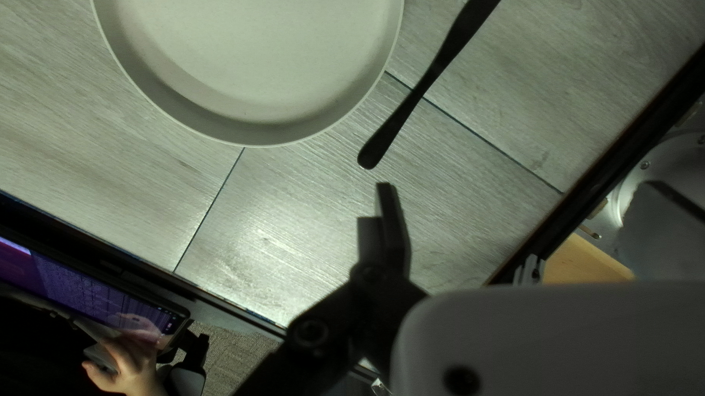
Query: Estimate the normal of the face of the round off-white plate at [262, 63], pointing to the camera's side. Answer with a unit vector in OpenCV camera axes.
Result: x=0.03, y=0.39, z=-0.92
